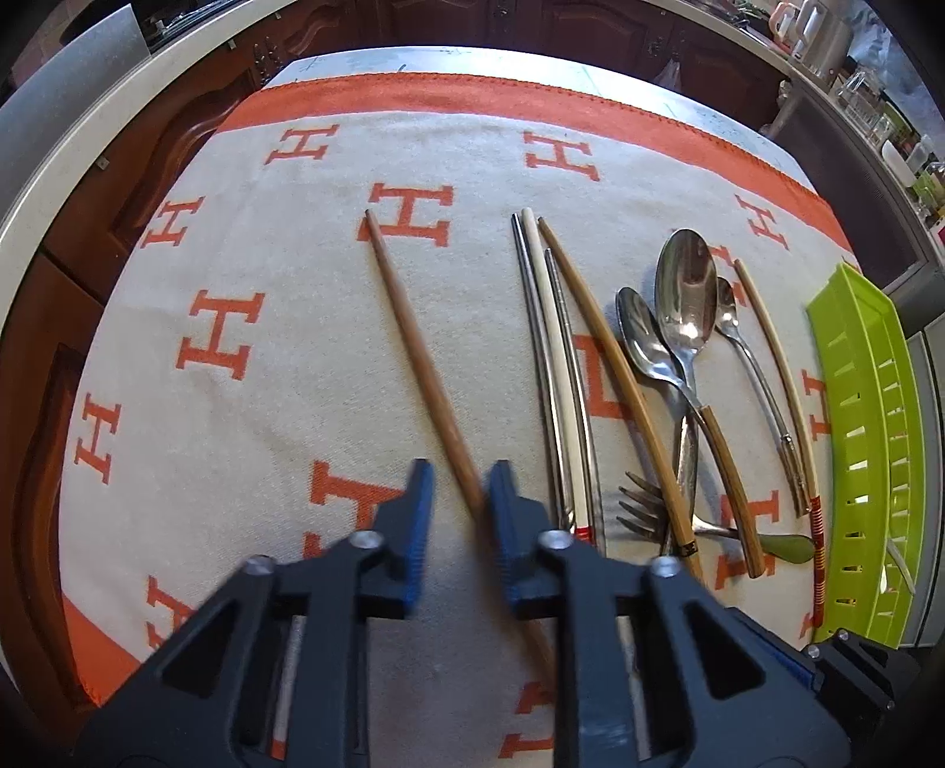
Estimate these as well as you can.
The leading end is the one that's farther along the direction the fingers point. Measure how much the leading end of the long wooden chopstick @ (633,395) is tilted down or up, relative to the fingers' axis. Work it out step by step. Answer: Ends: upper (538,219); lower (698,582)
Axis, lower to upper (right, down, forward): [-0.31, -0.89, 0.34]
Fingers: [-0.04, -0.30, 0.95]
Result: 51 degrees up
